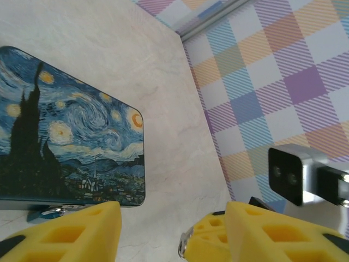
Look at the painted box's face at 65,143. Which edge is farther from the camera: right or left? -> Right
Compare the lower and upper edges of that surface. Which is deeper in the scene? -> Upper
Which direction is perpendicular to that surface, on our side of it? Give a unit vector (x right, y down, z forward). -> (0.81, -0.31, -0.50)
